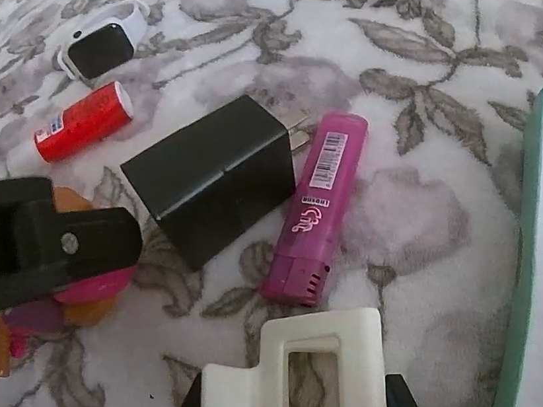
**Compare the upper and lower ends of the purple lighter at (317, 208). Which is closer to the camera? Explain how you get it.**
Ends: lower (287, 305); upper (348, 112)
Axis, upper to lower (right, down, forward): x=-0.31, y=0.85, z=-0.42
Result: The lower end

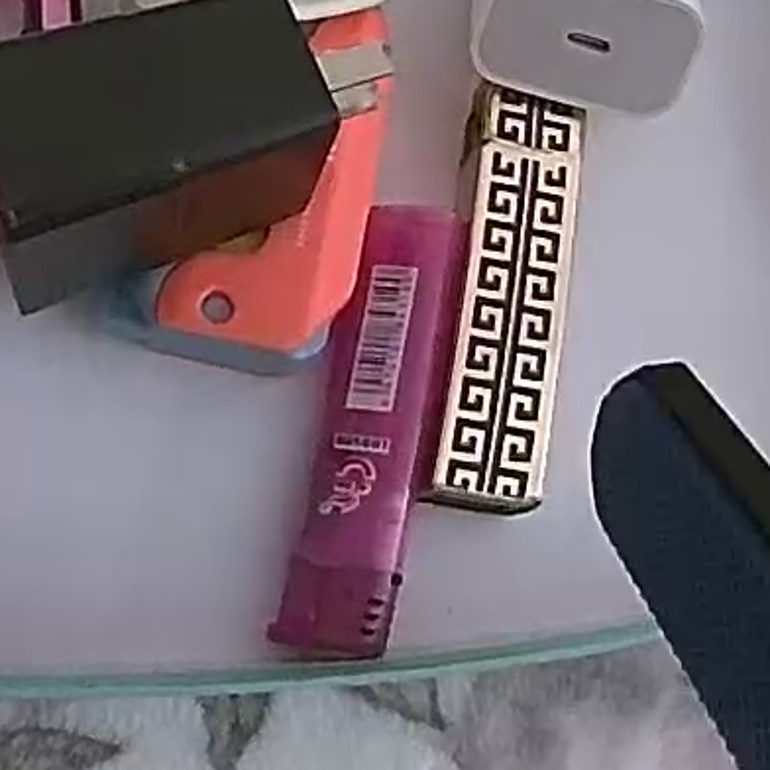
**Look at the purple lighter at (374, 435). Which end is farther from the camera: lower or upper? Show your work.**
Ends: upper (416, 205); lower (323, 661)
Axis, lower to upper (right, down, forward): x=0.17, y=-0.96, z=0.21
Result: The upper end

